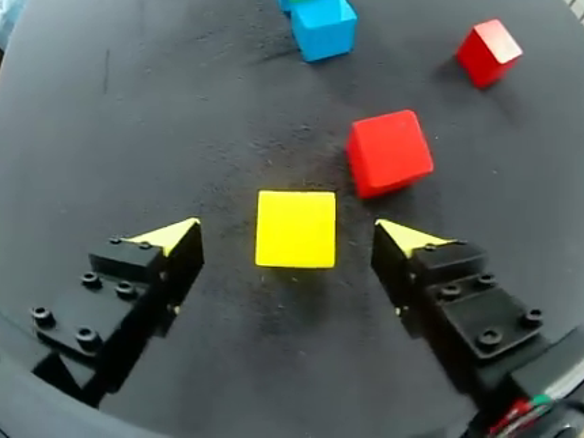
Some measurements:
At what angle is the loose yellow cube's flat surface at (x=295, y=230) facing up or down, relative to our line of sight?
up by 6°

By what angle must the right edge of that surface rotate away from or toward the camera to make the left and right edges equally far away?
turn it away from the camera by 1°

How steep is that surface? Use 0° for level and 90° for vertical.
3°

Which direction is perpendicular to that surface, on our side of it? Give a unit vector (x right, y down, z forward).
(-0.04, -0.14, -0.99)

